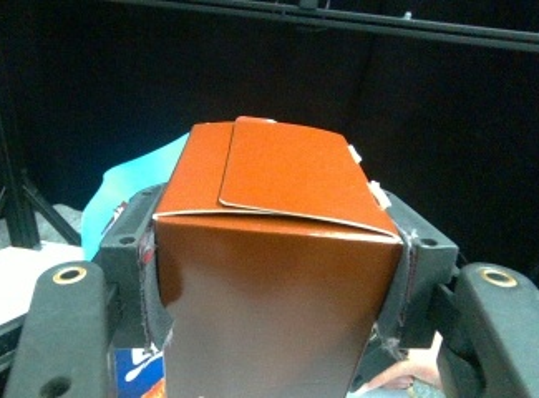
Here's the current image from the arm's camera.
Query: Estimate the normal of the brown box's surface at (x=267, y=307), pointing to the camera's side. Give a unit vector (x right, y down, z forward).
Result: [0.06, 0.43, -0.90]
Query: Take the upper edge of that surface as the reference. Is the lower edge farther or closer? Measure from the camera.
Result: Farther
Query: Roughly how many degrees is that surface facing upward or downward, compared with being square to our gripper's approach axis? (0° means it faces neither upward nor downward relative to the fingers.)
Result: 8° down
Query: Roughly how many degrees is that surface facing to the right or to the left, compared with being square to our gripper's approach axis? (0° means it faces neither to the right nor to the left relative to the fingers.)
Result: 3° left
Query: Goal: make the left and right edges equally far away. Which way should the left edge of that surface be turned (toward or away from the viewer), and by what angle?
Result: Turn it 3° away from the viewer
